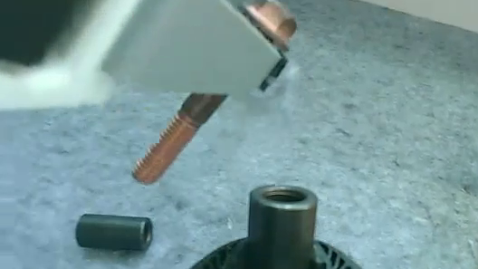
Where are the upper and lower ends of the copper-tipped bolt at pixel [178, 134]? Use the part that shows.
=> [213, 87] and [142, 183]
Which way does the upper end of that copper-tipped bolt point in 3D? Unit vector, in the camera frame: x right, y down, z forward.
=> [0.59, -0.78, -0.21]
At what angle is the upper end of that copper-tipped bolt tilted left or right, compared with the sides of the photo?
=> 36° right.
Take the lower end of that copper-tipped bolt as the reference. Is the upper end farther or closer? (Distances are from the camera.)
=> Closer.
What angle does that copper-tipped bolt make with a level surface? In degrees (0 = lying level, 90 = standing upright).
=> 44°.
